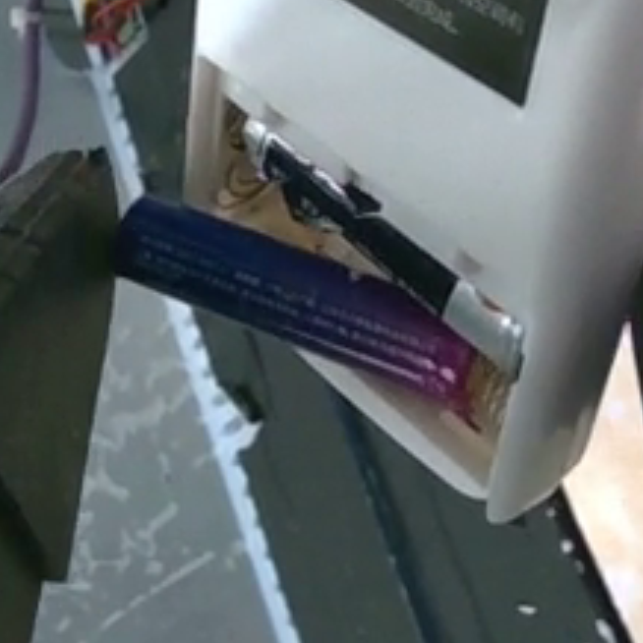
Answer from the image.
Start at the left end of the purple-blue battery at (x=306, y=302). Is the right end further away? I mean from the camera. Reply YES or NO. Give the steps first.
Ends: right (x=495, y=380); left (x=120, y=225)
Axis, left to right (right, down, forward): [0.86, 0.35, -0.36]
Result: NO
